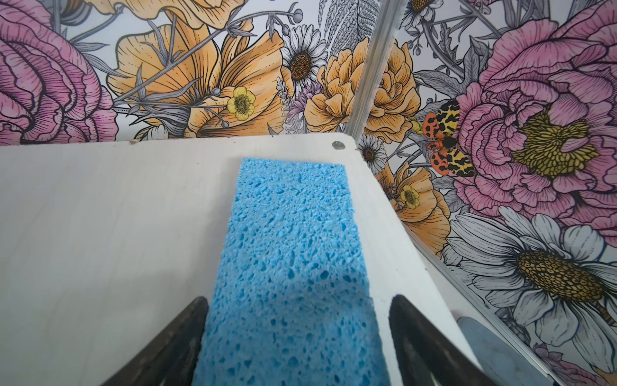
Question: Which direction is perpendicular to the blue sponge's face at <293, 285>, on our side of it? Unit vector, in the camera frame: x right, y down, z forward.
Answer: x=0.13, y=-0.66, z=-0.74

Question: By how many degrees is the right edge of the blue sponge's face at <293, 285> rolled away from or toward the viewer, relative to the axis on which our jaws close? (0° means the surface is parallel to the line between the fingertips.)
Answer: Away by 6°

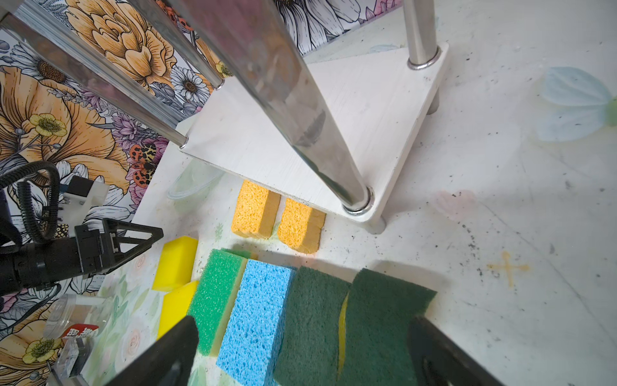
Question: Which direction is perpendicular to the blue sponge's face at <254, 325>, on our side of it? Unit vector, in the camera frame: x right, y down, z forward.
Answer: x=-0.51, y=-0.43, z=-0.75

